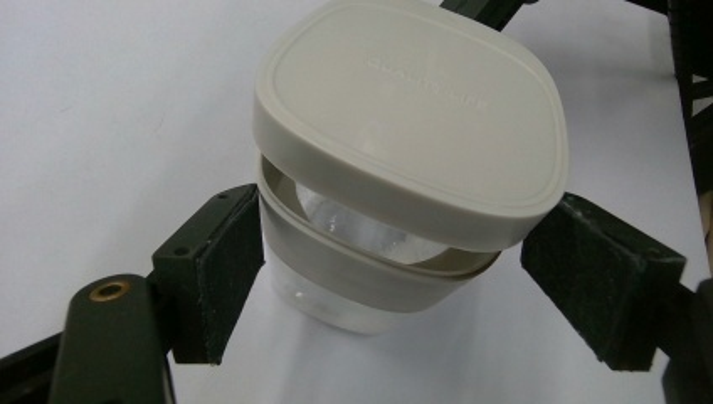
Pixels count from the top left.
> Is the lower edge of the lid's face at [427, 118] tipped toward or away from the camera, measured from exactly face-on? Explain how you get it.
Normal (right, down, forward): x=0.19, y=-0.49, z=-0.85
Result: Toward the camera.
